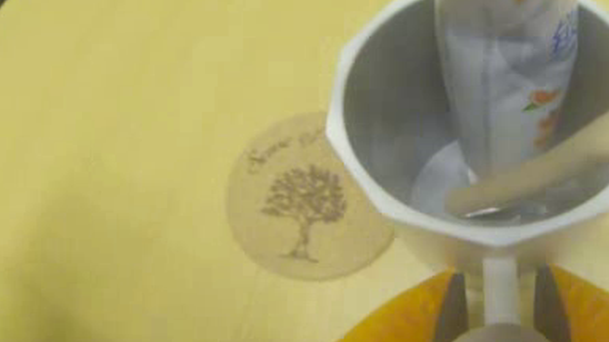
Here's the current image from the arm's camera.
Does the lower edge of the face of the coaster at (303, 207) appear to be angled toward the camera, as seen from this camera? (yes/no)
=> Yes
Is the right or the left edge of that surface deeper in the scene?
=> The left edge
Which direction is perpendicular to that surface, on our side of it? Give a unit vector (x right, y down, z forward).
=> [-0.37, -0.32, -0.87]
